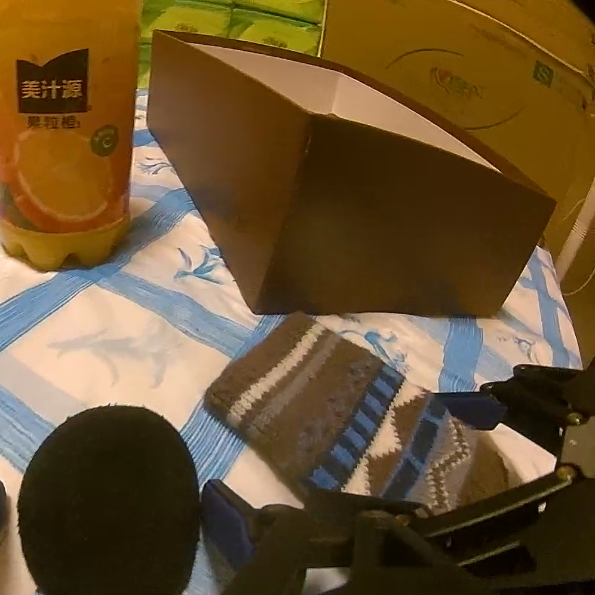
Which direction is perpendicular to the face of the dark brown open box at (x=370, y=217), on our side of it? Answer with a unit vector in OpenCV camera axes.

[0.37, 0.65, -0.66]

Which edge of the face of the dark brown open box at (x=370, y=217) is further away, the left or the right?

The right edge

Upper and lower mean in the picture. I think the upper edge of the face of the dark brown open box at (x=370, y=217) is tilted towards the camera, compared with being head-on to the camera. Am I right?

Yes

